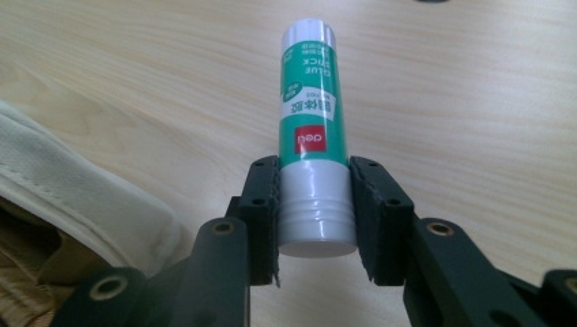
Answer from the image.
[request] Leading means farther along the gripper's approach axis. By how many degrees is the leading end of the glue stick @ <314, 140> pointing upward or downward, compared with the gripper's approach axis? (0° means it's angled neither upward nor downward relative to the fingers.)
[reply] 55 degrees up
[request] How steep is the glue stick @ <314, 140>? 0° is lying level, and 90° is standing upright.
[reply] 17 degrees
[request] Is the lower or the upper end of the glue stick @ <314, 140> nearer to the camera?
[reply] lower
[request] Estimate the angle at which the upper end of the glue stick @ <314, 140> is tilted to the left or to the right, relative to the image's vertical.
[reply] 4 degrees left
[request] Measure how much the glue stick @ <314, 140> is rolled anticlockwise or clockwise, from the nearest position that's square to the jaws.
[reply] 3 degrees anticlockwise
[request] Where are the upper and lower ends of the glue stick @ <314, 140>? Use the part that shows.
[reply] <305, 19> and <322, 256>
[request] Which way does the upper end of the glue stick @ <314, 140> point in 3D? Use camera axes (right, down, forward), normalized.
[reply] [-0.04, -0.95, 0.30]
